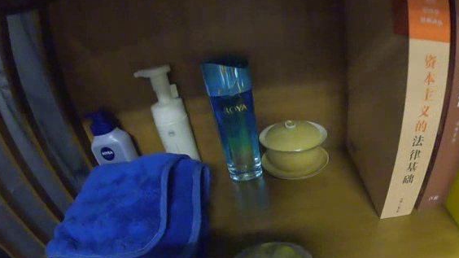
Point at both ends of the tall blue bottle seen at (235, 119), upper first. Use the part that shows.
(224, 57) and (246, 181)
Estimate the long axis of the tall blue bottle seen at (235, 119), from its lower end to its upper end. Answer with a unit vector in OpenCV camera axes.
(-0.16, -0.88, -0.45)
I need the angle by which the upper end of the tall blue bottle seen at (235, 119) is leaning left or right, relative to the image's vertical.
left by 10°
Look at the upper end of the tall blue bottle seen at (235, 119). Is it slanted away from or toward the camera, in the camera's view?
toward the camera
